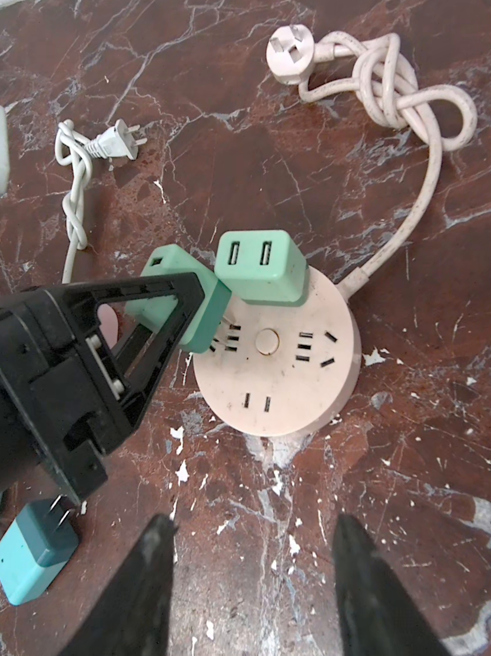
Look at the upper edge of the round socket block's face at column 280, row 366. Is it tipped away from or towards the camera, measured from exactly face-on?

Away.

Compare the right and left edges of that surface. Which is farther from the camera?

Left.

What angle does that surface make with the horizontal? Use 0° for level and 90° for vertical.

0°.

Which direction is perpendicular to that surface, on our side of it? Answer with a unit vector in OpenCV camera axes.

[-0.38, -0.25, -0.89]

